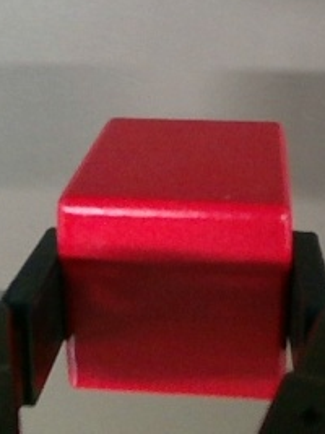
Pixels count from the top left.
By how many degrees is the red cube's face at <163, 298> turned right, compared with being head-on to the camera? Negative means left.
-9

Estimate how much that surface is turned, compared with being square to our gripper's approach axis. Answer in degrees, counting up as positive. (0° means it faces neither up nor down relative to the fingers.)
-7

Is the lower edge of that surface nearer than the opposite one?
No

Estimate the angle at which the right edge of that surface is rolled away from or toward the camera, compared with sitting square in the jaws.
Toward the camera by 3°

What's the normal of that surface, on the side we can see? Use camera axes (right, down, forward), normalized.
(-0.14, 0.46, -0.88)

